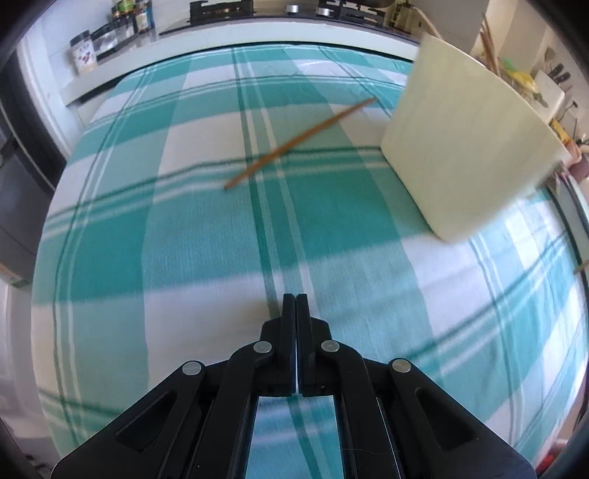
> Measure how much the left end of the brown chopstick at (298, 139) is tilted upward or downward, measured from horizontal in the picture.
Downward by 31 deg.
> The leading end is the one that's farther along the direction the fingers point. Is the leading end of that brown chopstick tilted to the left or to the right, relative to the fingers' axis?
To the right.
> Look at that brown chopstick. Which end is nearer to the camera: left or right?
The left end.
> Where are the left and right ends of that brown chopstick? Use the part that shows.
(224, 189) and (376, 98)
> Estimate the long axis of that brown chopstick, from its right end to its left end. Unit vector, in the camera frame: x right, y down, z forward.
x=-0.66, y=0.64, z=-0.40
